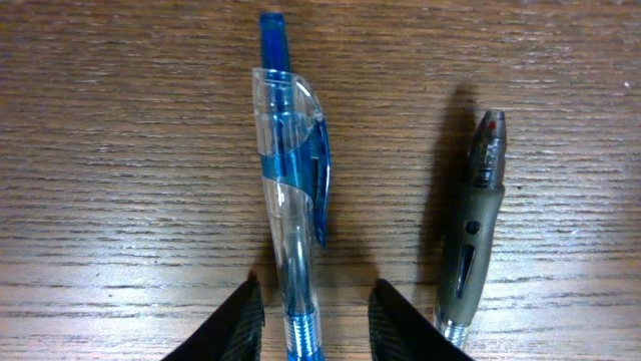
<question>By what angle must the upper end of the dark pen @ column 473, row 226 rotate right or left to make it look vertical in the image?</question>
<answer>Turn it left by 12°.</answer>
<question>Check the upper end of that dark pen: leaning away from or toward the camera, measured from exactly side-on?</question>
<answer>Toward.</answer>
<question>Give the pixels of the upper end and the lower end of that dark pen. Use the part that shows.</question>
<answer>column 496, row 110 and column 448, row 344</answer>
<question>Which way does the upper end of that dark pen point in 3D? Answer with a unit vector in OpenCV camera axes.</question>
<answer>(0.04, -0.95, -0.30)</answer>
